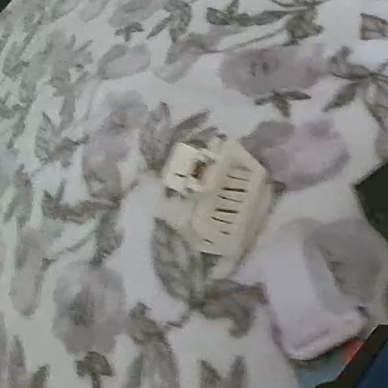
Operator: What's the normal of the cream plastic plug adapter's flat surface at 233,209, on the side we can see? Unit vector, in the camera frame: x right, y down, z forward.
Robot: [0.59, -0.01, -0.81]
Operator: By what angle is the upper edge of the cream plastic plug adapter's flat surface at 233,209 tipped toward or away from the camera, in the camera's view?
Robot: 0 degrees.
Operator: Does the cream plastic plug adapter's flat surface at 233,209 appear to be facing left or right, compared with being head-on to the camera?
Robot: Right.
